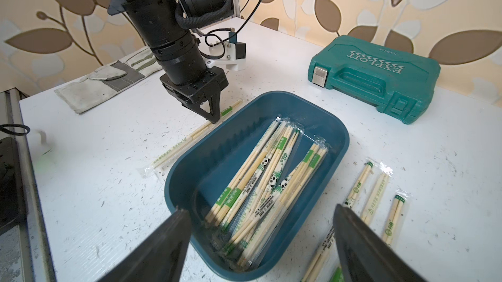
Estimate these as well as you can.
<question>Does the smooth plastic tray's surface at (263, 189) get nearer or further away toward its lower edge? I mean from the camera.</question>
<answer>Nearer</answer>
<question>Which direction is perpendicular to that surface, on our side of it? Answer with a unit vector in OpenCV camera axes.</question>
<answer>[-0.07, -0.62, -0.78]</answer>
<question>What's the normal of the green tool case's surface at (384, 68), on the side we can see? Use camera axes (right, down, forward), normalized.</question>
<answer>[-0.05, -0.61, -0.79]</answer>
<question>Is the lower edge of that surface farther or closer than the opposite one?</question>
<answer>Closer</answer>
